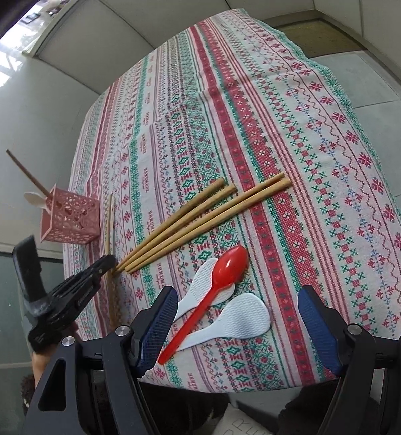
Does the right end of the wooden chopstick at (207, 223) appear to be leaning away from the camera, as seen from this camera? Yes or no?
No
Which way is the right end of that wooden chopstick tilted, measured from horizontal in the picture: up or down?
Up
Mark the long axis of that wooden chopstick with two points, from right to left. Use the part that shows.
(289, 179) and (126, 271)
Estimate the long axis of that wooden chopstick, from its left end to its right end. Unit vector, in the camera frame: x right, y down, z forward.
(0.79, -0.46, -0.39)
